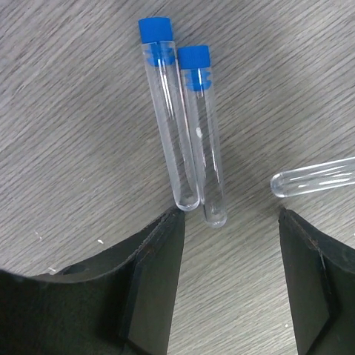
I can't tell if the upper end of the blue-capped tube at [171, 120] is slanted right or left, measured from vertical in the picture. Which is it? left
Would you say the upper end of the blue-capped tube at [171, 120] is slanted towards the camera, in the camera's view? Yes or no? yes
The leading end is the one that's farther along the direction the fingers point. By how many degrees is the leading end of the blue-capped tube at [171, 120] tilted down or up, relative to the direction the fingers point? up by 65 degrees
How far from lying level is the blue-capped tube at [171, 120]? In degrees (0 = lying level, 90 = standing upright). 3 degrees
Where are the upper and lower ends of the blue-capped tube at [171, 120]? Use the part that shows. [151, 17] and [189, 210]
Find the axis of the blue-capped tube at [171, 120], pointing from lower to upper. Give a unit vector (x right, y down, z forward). x=-0.18, y=-0.90, z=-0.39
